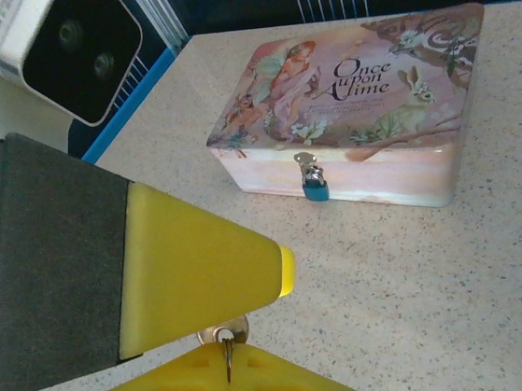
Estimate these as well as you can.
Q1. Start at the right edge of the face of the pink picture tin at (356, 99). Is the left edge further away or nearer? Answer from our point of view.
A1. further away

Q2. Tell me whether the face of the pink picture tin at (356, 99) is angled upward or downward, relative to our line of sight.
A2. up

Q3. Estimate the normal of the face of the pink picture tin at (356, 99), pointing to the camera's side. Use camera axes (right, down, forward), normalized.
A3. x=-0.38, y=-0.56, z=-0.73

